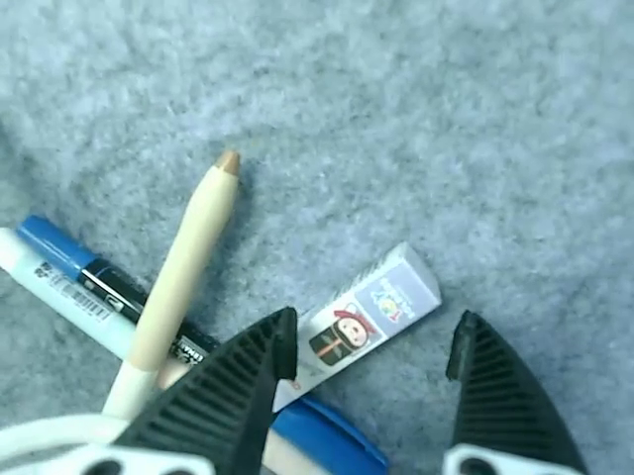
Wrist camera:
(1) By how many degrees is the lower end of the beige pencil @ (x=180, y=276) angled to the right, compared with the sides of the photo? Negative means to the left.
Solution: -24
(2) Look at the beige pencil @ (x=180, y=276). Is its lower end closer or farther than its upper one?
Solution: Farther
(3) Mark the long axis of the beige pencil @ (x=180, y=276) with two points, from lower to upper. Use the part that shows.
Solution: (x=118, y=417) and (x=234, y=152)
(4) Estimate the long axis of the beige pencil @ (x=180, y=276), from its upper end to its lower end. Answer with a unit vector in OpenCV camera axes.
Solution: x=-0.44, y=0.87, z=0.22
